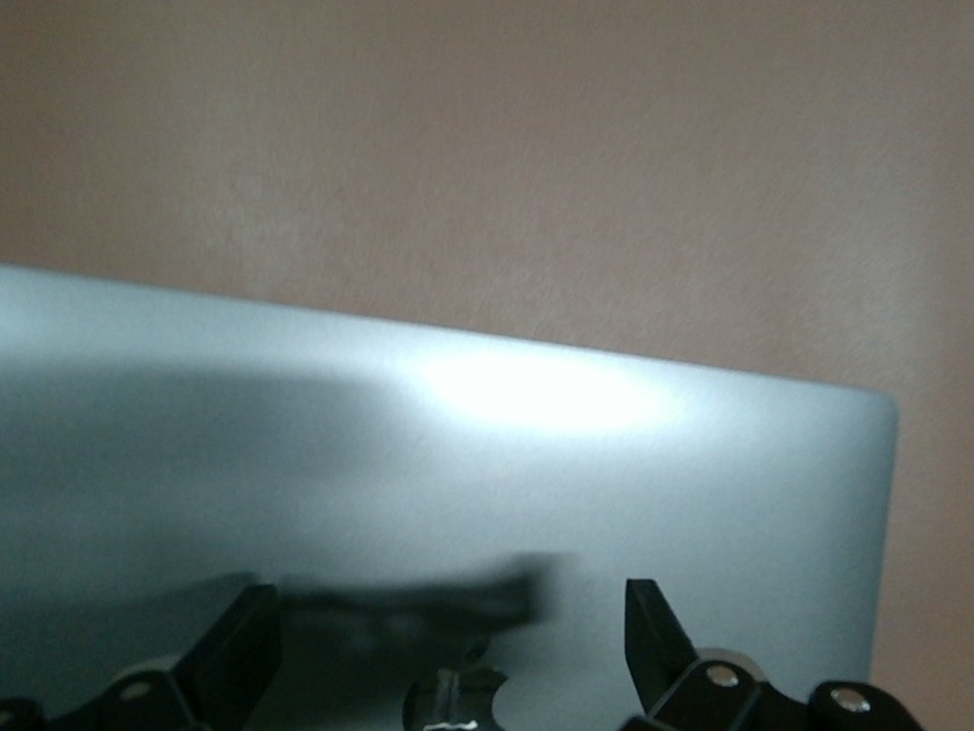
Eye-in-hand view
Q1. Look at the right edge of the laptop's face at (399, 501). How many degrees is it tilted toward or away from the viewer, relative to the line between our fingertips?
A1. Away from the viewer by 15°.

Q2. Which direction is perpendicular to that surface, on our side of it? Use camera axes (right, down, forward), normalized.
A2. [0.25, -0.01, -0.97]

